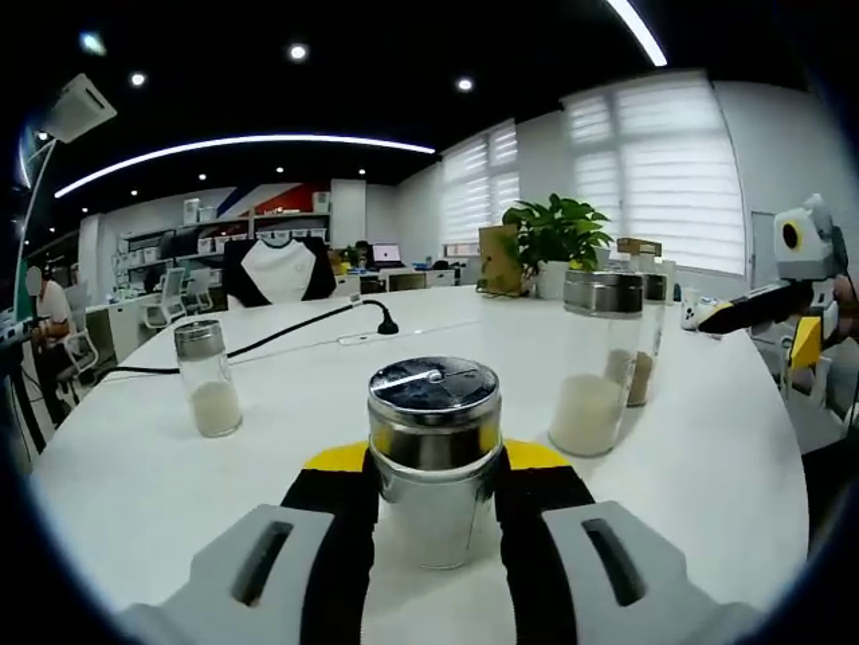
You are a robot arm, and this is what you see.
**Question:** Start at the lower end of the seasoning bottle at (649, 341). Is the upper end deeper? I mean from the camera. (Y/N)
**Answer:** N

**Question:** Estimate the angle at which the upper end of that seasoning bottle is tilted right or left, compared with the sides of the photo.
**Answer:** Right by 8 degrees.

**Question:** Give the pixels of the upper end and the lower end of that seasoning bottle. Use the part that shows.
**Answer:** (655, 274) and (635, 407)

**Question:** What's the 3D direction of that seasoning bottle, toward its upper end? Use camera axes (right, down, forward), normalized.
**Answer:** x=-0.03, y=-0.98, z=-0.22

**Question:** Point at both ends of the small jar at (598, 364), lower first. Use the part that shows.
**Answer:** (581, 456) and (604, 271)

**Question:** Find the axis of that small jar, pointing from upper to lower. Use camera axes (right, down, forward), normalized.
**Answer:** x=0.05, y=0.98, z=0.19

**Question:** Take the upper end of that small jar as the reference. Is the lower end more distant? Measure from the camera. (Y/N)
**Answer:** Y

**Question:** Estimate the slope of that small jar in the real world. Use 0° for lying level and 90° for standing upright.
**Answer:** 87 degrees.

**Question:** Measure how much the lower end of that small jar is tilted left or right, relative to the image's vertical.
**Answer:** Left by 7 degrees.

